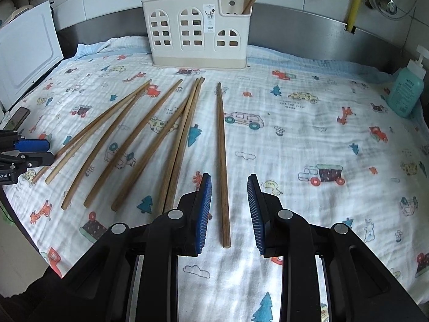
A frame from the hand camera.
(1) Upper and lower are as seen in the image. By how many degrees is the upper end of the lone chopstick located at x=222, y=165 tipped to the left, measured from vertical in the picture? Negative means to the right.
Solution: 3
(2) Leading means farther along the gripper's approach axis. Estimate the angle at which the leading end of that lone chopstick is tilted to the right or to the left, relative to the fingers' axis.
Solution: 4° left
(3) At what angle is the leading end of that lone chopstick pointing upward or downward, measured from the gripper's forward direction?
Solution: 32° up
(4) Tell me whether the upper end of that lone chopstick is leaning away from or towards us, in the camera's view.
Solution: away
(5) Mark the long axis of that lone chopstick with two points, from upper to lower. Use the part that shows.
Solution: x=219, y=82 and x=227, y=248
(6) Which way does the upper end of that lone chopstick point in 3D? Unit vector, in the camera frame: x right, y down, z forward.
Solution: [-0.01, -0.82, 0.57]
